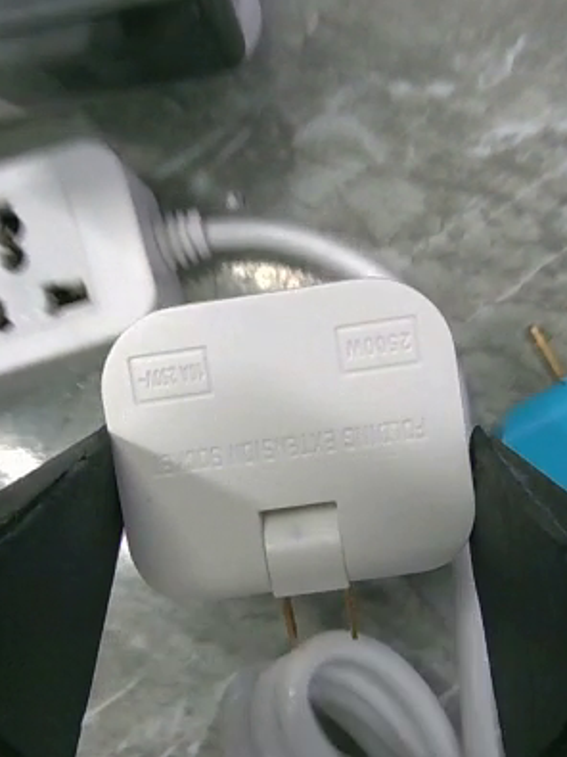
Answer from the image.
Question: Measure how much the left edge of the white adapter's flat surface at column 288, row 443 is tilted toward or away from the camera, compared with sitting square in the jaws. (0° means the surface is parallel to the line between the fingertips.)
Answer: Away by 2°

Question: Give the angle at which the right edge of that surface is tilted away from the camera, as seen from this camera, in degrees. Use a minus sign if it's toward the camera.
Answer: -5

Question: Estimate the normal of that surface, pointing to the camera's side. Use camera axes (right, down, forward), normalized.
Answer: (-0.09, 0.05, -0.99)

